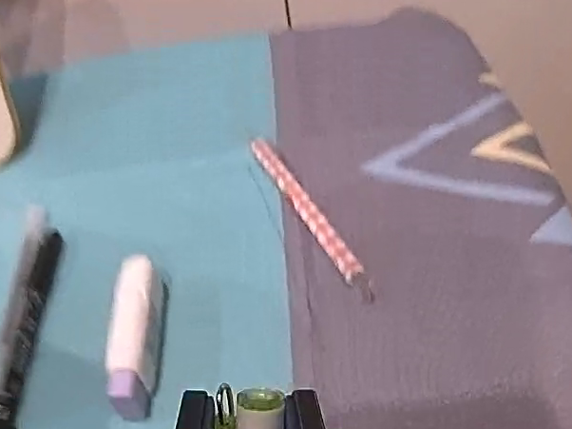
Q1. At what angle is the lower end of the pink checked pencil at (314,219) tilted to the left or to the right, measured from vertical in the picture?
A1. to the right by 37 degrees

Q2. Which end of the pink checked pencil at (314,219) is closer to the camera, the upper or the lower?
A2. the lower end

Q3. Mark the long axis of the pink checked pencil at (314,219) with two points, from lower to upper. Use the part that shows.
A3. (372,299) and (254,140)

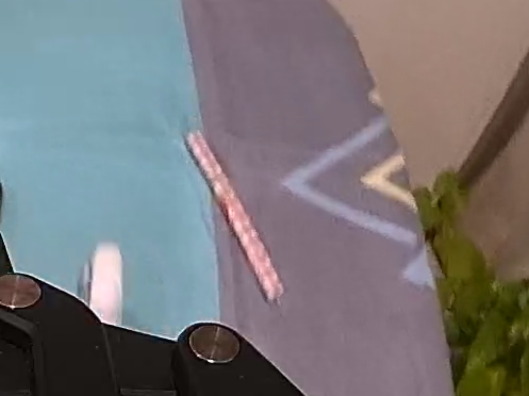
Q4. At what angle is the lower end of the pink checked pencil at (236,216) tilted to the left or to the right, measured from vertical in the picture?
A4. to the right by 28 degrees

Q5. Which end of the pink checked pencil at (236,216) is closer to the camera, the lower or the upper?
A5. the lower end

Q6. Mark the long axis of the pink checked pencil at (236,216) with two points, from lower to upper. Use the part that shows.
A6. (278,300) and (190,133)

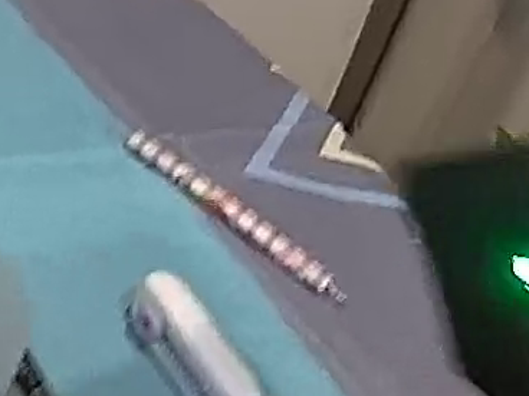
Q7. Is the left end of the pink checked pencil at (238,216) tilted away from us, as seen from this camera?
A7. yes

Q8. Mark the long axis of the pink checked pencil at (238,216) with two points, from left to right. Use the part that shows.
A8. (129,135) and (344,300)

